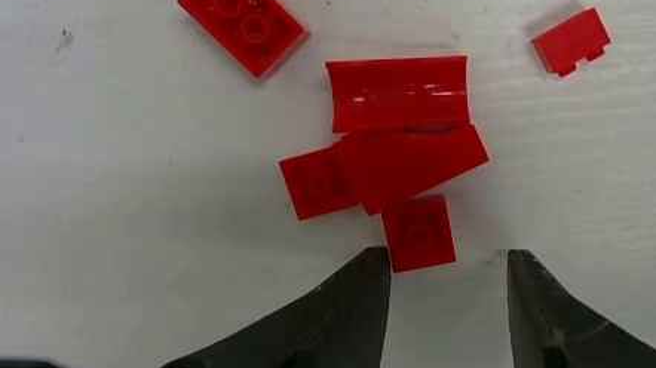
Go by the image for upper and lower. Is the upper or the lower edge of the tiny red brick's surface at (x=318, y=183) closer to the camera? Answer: upper
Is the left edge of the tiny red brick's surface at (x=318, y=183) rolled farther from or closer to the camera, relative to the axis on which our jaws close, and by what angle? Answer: closer by 3 degrees
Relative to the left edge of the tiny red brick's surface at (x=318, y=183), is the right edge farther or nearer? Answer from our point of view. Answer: nearer
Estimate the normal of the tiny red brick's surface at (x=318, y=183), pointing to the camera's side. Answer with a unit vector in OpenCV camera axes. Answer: x=-0.19, y=0.19, z=-0.96
